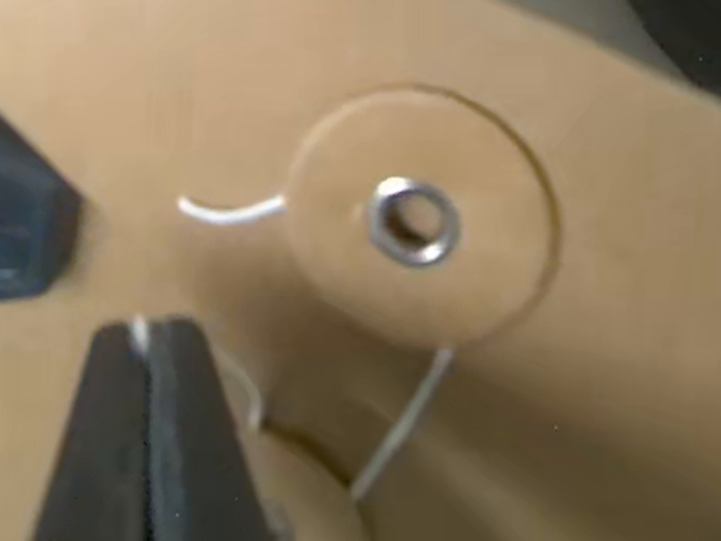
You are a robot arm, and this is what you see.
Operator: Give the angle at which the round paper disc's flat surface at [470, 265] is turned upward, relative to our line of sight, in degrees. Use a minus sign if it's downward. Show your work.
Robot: Normal (right, down, forward): (-0.09, 0.56, -0.82)
Result: -34
